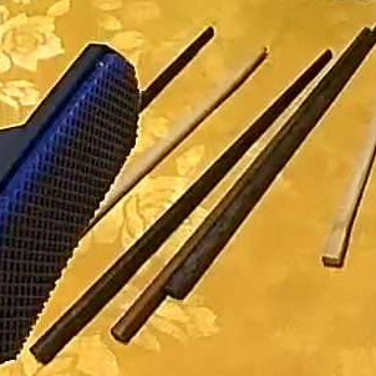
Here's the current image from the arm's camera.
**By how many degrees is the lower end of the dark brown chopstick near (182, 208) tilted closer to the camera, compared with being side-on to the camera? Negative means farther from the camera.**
30

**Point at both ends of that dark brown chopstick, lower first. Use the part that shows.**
(36, 359) and (328, 52)

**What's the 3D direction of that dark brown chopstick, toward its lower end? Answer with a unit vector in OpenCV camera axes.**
[-0.60, 0.63, -0.49]

